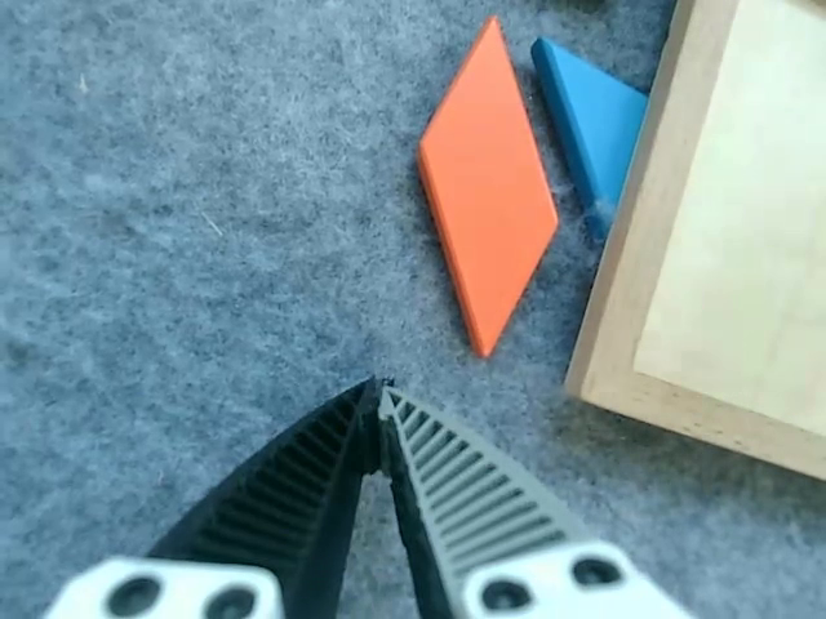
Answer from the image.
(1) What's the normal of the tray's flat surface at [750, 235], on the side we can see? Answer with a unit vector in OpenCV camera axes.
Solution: (0.02, -0.07, -1.00)
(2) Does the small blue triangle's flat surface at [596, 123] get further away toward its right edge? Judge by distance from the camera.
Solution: yes
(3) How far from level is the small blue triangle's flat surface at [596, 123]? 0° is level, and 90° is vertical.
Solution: 4 degrees
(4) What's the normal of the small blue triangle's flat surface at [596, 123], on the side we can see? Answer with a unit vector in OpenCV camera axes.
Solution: (0.18, -0.02, -0.98)
